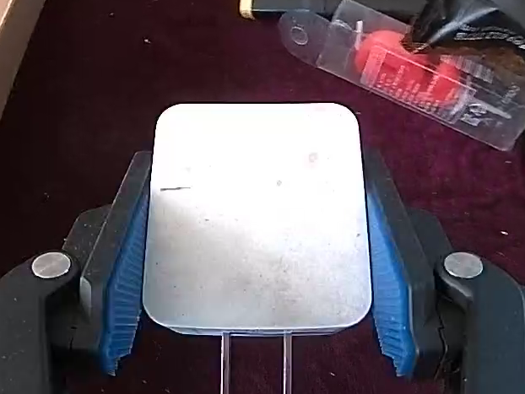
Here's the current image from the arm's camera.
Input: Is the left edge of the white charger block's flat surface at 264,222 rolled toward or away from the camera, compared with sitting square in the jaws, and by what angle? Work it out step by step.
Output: Normal (right, down, forward): x=0.02, y=-0.26, z=-0.97
Line between the fingertips: x=1.00, y=0.00, z=0.03
Result: 1 deg away.
